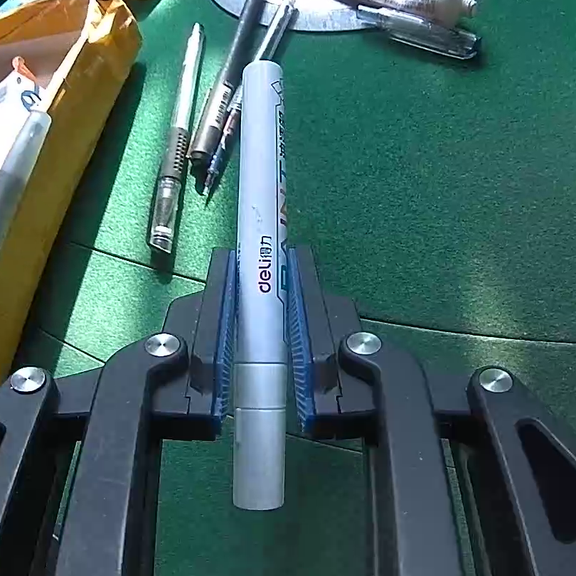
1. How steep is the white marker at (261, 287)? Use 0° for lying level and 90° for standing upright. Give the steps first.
Ends: upper (263, 60); lower (257, 510)
Axis, lower to upper (right, down, forward): [-0.01, -0.97, 0.23]
Up: [-0.24, -0.27, -0.93]
Result: 3°
